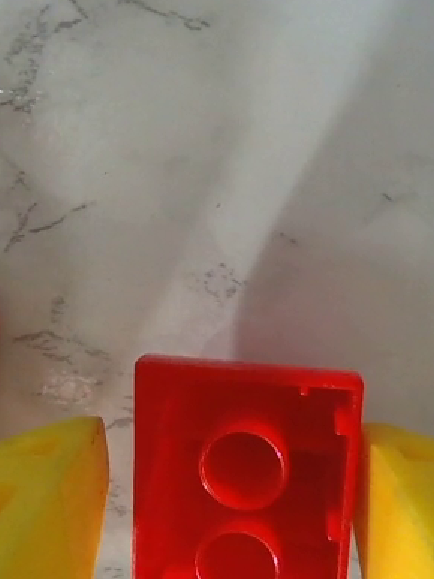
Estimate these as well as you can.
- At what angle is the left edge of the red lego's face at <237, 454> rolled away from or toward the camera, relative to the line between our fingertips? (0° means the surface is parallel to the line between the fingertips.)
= 6° away.
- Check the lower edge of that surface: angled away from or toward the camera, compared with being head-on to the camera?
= Away.
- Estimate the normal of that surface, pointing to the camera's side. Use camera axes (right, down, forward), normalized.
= (-0.13, 0.25, -0.96)
